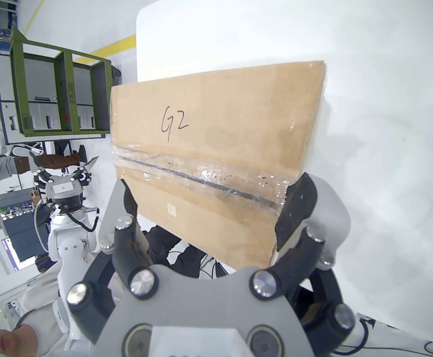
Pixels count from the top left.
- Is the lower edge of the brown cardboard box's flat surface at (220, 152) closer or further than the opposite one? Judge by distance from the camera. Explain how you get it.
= Normal (right, down, forward): [-0.53, 0.29, -0.79]
Result: Further.
